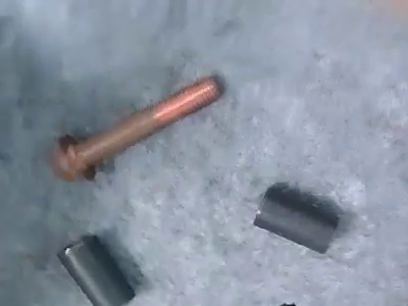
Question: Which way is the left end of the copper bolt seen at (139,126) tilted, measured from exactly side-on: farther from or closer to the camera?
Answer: Farther from the camera

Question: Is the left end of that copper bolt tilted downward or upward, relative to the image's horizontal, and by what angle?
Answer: 28 deg downward

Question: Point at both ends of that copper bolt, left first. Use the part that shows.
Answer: (53,171) and (218,85)

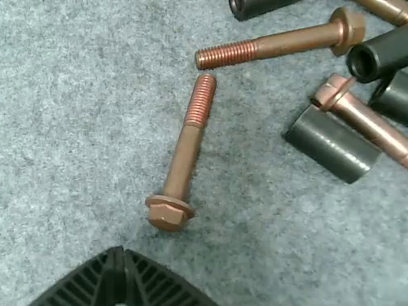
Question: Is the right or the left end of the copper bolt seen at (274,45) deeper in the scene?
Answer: The right end

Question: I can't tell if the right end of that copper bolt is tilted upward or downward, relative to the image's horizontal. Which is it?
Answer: Upward

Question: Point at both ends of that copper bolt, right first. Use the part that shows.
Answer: (365,28) and (195,61)

